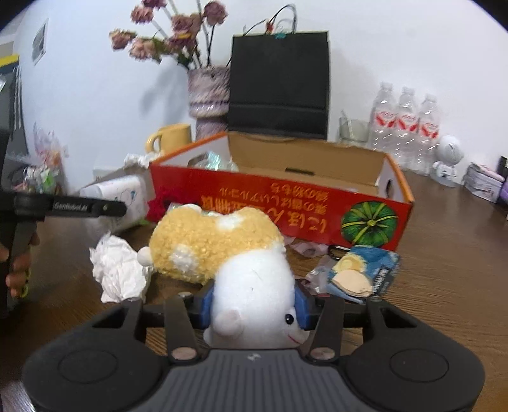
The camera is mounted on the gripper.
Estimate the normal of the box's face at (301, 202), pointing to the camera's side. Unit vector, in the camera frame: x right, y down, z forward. (-0.38, 0.46, -0.80)
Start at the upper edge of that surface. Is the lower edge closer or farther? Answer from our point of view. farther
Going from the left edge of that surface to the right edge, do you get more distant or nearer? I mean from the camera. nearer
